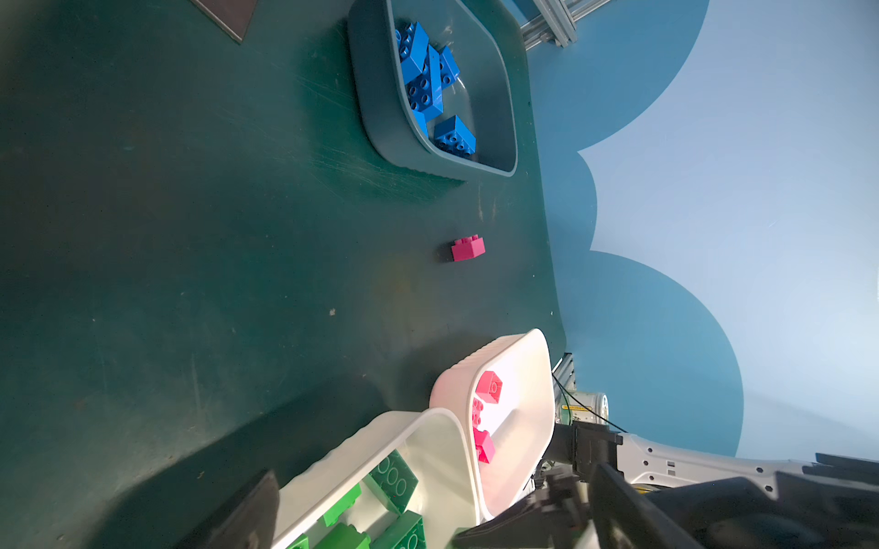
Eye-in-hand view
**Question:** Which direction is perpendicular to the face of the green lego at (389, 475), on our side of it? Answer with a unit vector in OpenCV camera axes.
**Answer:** (0.77, -0.04, -0.64)

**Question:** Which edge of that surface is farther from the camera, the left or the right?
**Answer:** right

